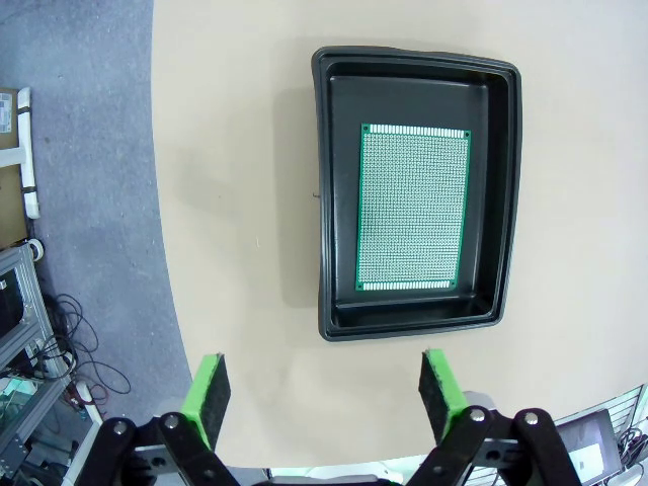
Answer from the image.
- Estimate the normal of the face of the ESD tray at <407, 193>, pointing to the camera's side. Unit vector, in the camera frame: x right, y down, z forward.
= [0.06, 0.30, -0.95]
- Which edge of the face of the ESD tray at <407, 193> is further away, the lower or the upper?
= The lower edge.
